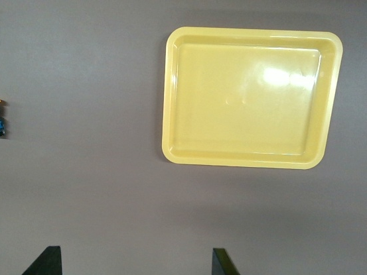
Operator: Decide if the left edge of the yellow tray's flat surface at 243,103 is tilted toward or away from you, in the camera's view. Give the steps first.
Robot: Normal (right, down, forward): [0.07, 0.13, -0.99]
Result: toward me
